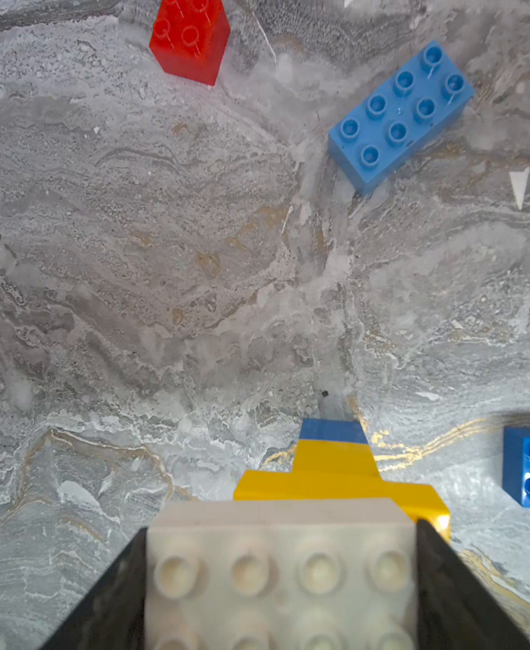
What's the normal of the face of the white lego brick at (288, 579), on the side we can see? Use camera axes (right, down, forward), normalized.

(-0.03, -0.15, -0.99)

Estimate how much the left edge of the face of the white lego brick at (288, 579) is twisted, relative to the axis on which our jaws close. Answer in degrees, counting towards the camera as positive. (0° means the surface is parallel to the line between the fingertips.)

1

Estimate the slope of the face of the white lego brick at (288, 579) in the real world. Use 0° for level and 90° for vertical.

12°.

